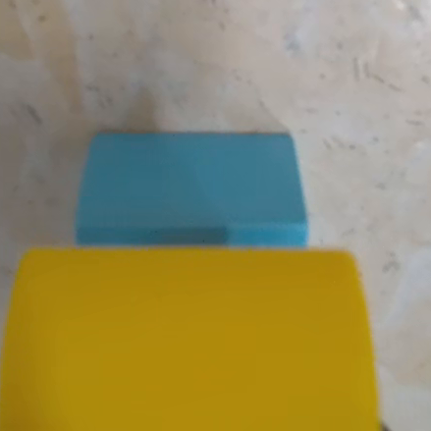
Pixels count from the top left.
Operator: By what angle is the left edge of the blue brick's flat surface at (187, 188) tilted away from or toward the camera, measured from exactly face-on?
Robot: toward by 4 degrees
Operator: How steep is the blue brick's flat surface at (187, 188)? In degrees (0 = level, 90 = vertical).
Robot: 88 degrees
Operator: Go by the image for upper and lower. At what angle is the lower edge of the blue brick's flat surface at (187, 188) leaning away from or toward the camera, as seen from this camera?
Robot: toward by 50 degrees
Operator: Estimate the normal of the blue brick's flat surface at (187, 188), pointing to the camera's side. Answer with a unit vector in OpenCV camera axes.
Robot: x=0.07, y=-0.74, z=-0.67
